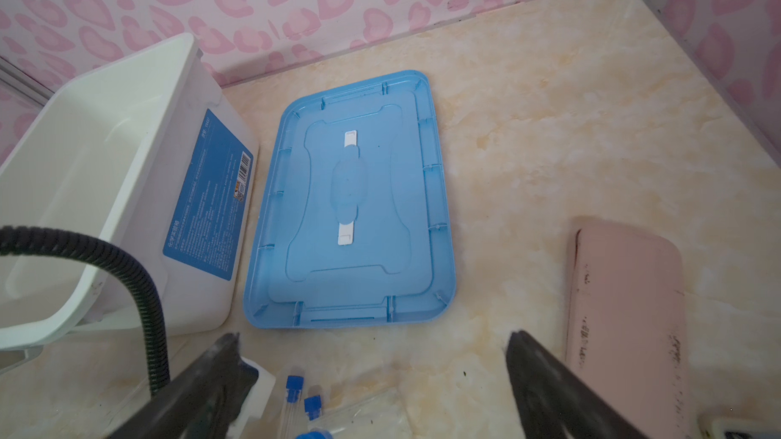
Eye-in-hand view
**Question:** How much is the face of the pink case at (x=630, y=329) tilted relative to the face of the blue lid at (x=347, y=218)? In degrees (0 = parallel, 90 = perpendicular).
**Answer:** 1 deg

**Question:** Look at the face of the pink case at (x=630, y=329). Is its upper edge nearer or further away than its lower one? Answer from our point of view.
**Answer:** Further away

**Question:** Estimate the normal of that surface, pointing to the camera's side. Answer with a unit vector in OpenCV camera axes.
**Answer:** [-0.23, -0.40, -0.89]

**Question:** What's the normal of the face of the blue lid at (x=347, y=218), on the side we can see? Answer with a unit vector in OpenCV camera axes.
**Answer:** [-0.24, -0.40, -0.89]

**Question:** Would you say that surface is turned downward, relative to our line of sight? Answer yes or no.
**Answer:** No

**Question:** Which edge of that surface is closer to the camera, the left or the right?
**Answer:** Right

